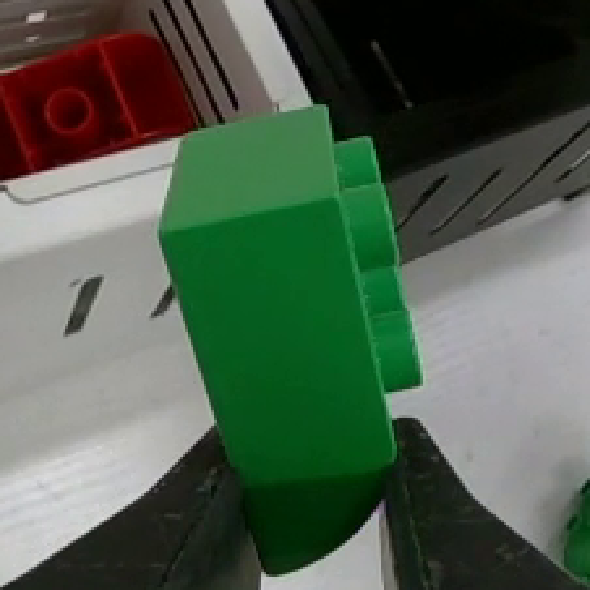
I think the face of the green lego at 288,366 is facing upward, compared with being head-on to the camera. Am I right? no
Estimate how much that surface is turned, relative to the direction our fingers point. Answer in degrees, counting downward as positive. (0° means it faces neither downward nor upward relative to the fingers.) -22
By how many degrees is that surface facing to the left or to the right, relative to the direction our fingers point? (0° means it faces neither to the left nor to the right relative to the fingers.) 1 degree right
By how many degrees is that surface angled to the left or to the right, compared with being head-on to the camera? 3 degrees left
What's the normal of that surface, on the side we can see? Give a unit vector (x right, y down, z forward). (-0.04, 0.46, -0.89)
